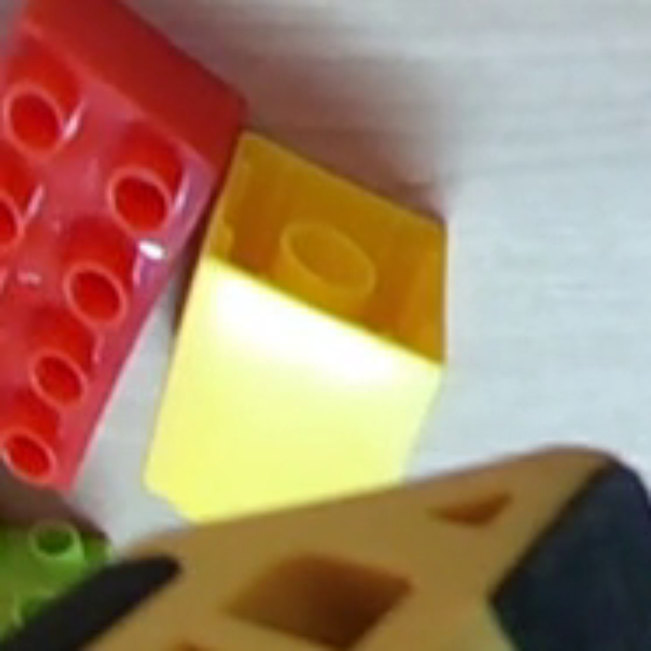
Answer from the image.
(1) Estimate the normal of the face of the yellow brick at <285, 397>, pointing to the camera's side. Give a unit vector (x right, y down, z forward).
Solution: [-0.11, 0.55, -0.83]
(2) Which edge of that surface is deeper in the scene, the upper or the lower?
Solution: lower
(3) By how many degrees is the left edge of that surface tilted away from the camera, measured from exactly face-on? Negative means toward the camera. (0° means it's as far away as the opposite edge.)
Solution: 9
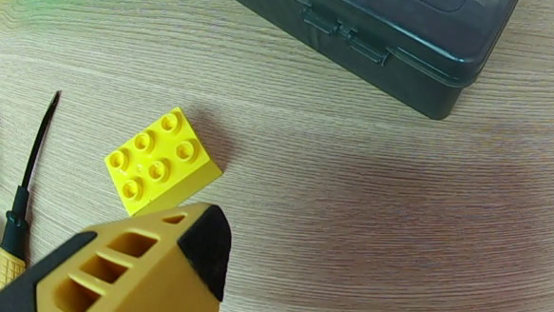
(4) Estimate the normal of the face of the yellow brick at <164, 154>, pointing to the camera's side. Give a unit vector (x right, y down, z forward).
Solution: [-0.16, -0.36, -0.92]
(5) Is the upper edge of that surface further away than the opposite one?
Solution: yes
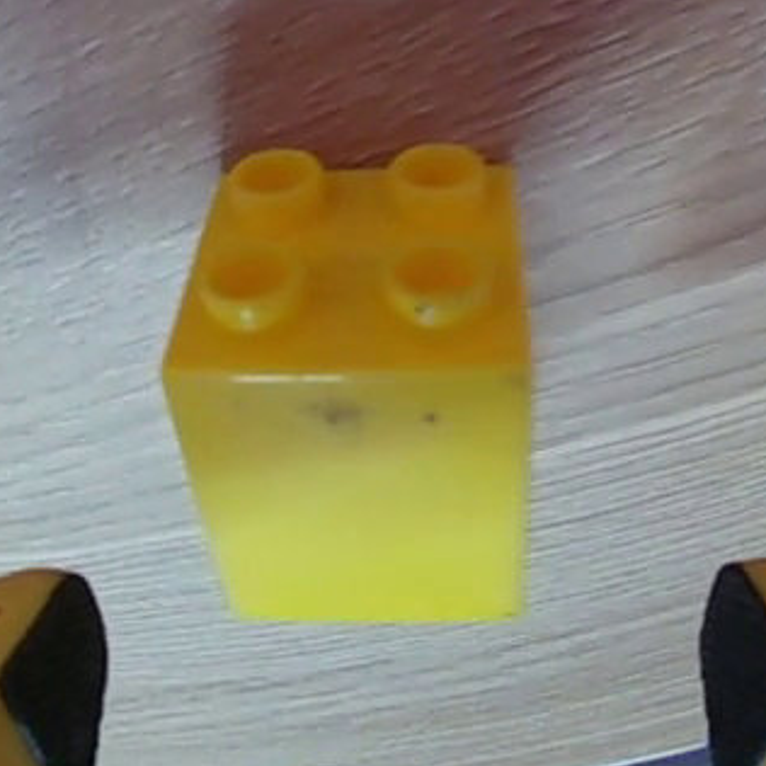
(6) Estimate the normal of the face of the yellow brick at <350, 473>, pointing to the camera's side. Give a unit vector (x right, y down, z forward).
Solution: [-0.07, 0.68, -0.73]
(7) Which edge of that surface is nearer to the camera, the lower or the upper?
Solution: upper
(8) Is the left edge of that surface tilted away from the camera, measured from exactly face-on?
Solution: yes
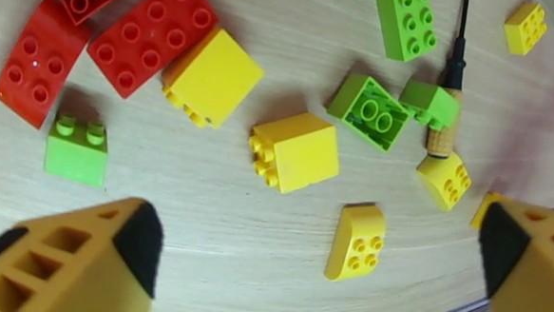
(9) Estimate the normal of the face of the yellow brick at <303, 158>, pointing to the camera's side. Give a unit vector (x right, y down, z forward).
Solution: [0.40, 0.33, -0.86]
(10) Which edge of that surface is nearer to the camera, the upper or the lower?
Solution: upper
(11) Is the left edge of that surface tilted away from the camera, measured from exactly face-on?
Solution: no
